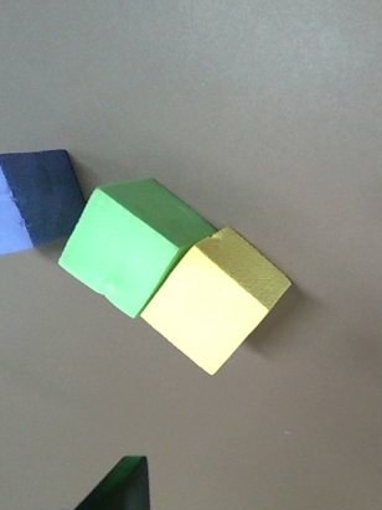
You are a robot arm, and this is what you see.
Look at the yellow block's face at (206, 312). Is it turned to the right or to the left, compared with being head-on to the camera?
left
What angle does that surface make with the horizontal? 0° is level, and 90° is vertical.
1 deg
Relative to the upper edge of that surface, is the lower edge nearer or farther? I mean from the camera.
farther
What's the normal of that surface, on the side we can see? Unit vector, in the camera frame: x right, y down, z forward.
[-0.43, 0.25, -0.87]
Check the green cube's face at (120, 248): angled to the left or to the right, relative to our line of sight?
left
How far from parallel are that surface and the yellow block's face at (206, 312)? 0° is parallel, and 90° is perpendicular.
2 deg
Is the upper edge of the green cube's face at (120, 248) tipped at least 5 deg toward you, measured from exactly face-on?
yes
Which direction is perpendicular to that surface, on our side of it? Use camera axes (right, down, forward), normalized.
[-0.40, 0.27, -0.87]
